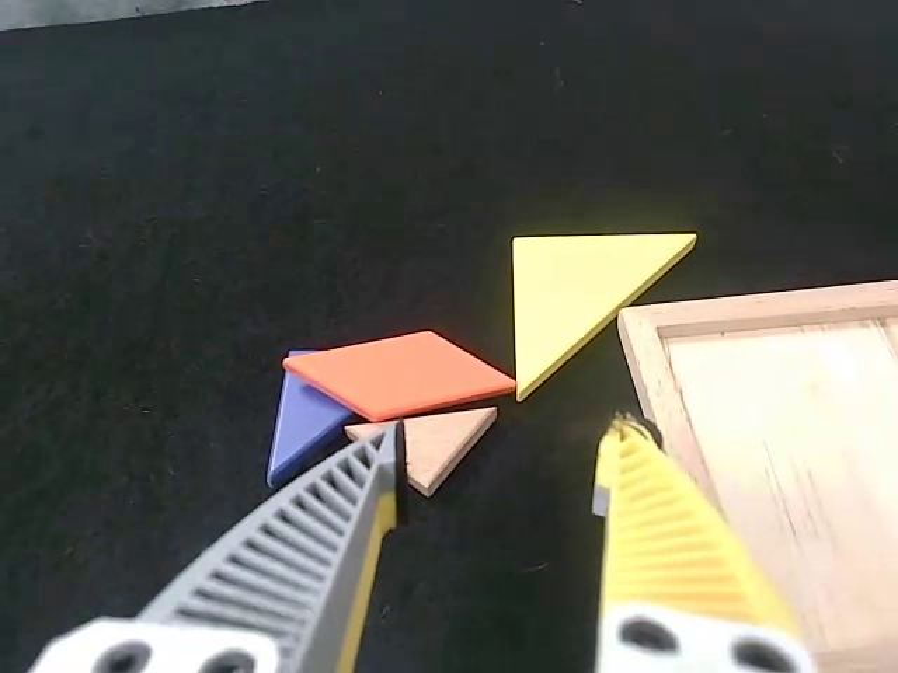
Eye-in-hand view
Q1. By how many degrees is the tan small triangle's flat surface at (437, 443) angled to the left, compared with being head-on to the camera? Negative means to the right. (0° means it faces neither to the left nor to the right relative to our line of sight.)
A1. 3

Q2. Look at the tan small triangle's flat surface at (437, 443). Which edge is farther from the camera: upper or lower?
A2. the upper edge

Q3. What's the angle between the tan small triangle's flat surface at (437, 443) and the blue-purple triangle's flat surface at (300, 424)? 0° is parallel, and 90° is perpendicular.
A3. 3°

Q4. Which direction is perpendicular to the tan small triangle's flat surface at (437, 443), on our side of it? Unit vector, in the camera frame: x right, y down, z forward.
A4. x=-0.03, y=-0.54, z=-0.84

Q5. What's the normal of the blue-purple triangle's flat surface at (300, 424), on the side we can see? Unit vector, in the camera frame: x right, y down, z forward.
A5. x=-0.08, y=-0.52, z=-0.85

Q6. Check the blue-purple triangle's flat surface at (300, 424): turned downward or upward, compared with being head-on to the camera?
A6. upward

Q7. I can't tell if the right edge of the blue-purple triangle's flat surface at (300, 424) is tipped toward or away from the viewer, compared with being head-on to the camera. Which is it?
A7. toward the viewer

